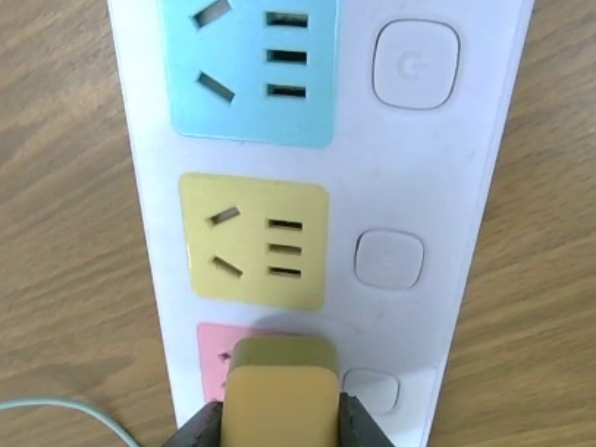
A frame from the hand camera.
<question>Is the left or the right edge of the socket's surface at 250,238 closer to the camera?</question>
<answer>the right edge</answer>
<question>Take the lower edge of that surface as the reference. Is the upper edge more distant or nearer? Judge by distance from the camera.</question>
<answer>nearer</answer>
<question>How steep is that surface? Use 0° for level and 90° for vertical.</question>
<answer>1°</answer>
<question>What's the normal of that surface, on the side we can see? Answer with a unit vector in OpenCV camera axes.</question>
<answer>(-0.19, 0.46, -0.87)</answer>
